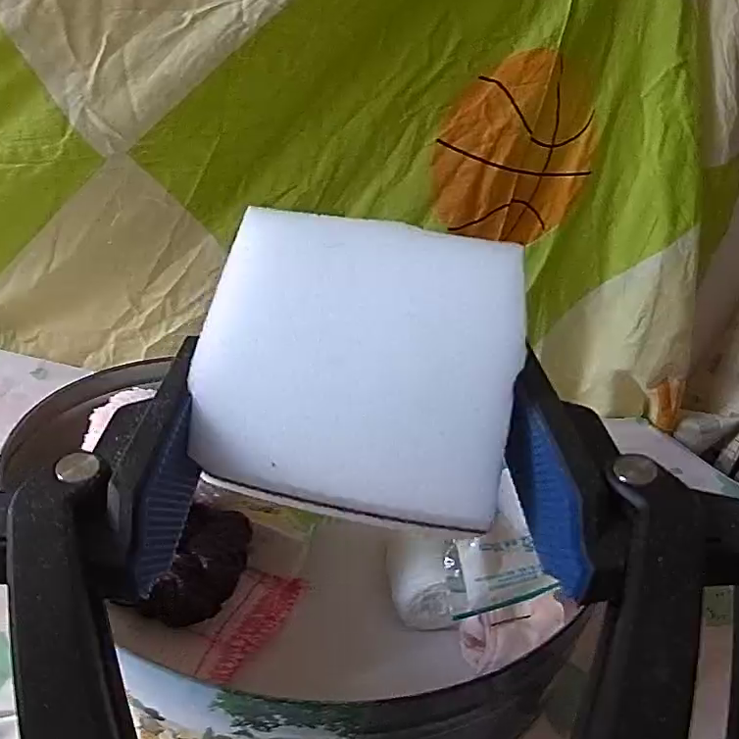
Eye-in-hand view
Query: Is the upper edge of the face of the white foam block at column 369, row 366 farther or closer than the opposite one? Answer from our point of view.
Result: Farther
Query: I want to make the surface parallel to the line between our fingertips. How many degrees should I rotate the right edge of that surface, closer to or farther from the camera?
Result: Turn it 3° farther from the camera
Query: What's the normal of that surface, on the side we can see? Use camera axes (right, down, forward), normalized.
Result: x=-0.02, y=-0.35, z=-0.94
